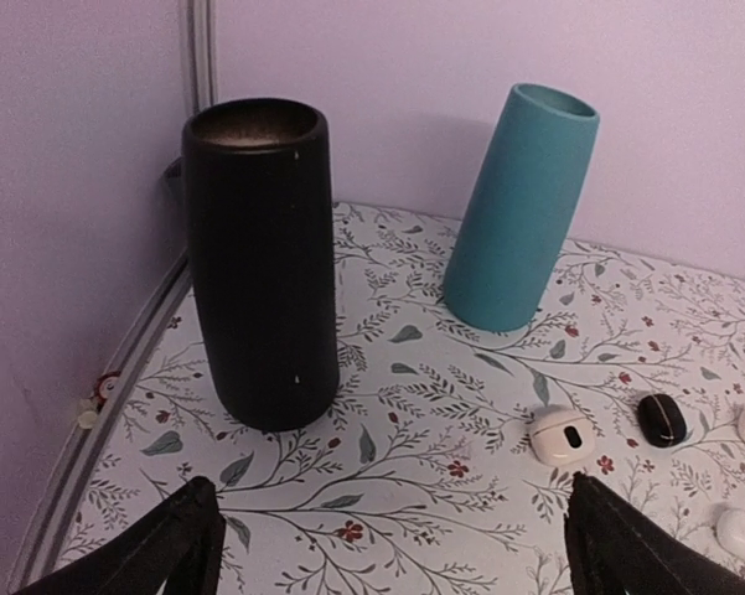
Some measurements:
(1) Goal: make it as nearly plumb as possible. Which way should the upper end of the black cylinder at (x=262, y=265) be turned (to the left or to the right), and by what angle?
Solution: Turn it 1 degree left.
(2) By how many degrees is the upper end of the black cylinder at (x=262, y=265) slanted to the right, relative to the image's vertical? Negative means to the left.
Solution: -5
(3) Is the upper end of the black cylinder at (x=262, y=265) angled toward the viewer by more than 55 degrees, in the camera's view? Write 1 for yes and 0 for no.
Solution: 0
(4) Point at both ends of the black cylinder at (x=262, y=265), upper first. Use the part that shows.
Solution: (x=255, y=99) and (x=282, y=430)
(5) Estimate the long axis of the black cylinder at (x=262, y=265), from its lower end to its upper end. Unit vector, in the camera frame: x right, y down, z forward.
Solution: (0.08, -0.78, -0.63)
